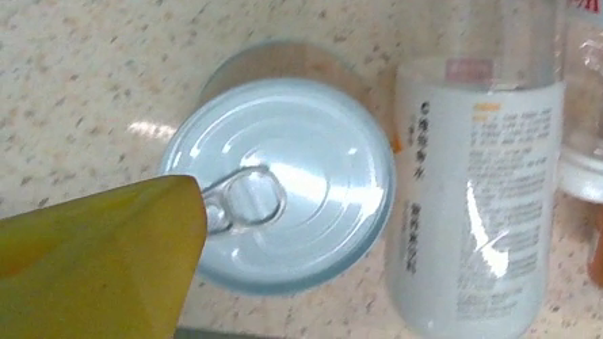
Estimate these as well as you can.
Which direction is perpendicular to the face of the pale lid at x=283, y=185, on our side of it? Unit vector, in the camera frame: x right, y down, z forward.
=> (-0.01, 0.42, -0.91)
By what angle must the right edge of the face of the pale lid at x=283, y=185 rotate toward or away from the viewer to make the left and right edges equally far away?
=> Turn it 2 degrees away from the viewer.
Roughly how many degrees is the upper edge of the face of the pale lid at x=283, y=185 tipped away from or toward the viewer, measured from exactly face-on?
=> 27 degrees toward.
